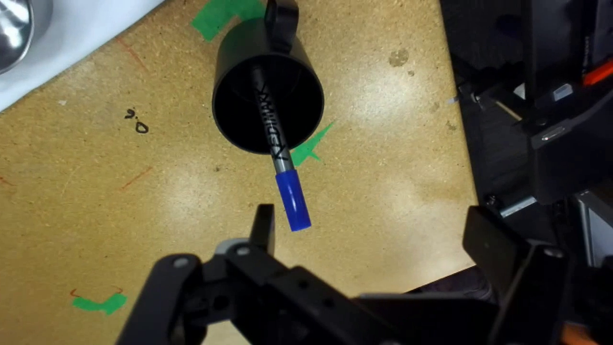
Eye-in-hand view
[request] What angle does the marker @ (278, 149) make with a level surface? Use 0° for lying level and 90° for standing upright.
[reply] 48 degrees
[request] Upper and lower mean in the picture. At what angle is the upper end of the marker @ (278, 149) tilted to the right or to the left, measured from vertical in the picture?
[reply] 16 degrees left
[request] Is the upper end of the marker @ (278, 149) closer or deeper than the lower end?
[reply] deeper
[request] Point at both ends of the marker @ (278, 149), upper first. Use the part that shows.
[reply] (254, 64) and (302, 229)
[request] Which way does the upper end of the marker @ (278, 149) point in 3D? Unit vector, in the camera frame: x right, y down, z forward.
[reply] (-0.28, -0.95, 0.16)
